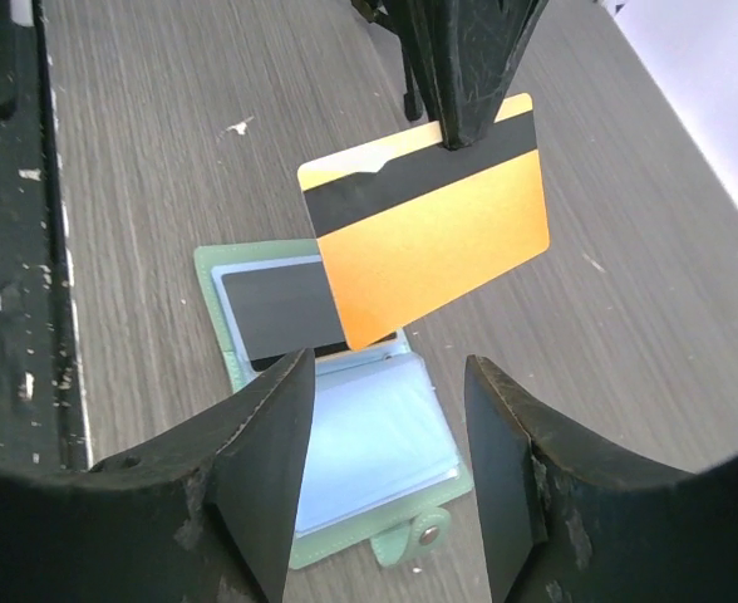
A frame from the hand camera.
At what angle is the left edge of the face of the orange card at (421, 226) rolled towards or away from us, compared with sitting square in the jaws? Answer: 32° towards
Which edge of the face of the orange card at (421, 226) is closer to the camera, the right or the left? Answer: Left
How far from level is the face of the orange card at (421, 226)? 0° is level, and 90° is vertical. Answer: 38°
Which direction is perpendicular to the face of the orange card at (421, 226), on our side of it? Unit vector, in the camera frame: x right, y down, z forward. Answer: (0.50, 0.18, -0.85)
